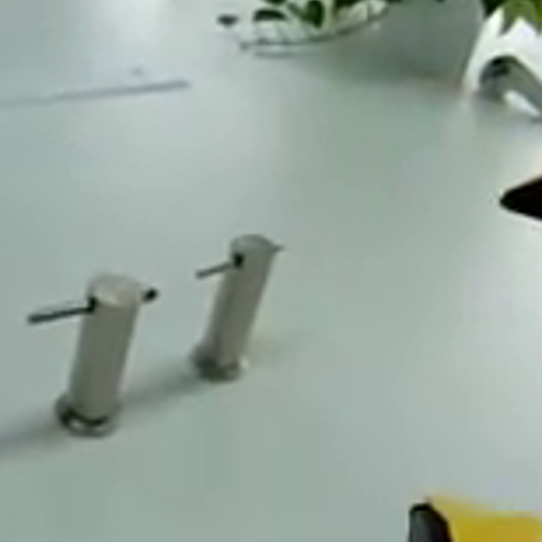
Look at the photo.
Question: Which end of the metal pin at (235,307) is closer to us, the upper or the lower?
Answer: the upper end

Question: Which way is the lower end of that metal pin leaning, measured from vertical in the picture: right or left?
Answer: left

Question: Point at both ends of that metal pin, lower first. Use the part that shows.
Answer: (212,379) and (256,234)

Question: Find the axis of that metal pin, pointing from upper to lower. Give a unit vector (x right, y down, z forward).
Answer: x=-0.27, y=0.88, z=0.40

